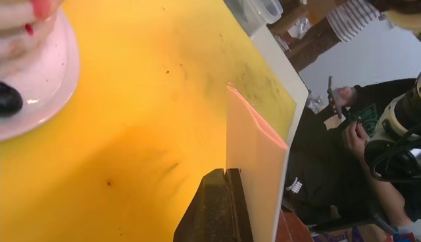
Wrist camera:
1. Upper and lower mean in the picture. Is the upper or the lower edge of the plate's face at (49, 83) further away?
upper
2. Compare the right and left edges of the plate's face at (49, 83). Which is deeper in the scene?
right
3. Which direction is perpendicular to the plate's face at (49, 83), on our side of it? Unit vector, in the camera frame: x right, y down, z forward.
(0.88, -0.30, -0.38)
